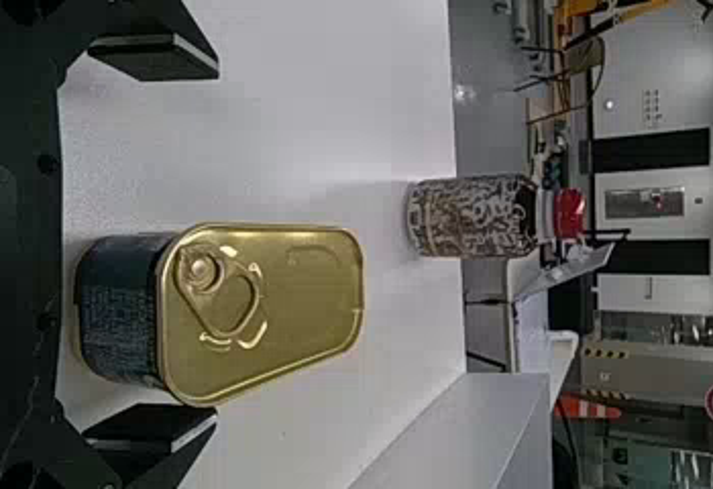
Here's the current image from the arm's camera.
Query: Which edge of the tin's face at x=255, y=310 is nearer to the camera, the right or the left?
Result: left
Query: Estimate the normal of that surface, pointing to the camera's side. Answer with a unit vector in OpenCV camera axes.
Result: [0.82, -0.01, -0.57]
